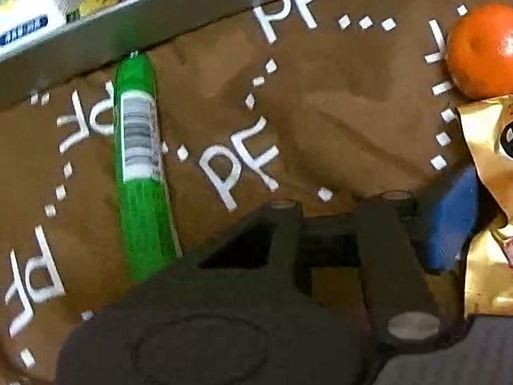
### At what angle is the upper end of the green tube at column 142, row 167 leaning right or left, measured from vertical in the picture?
left by 9 degrees

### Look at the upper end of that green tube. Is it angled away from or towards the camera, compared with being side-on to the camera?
away from the camera

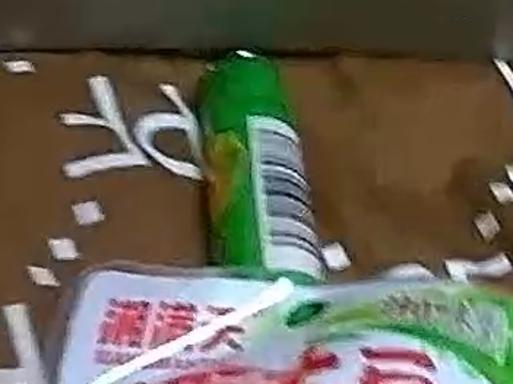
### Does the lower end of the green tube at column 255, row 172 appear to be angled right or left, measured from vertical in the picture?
right

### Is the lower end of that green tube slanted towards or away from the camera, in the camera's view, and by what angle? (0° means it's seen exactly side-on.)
towards the camera by 44 degrees

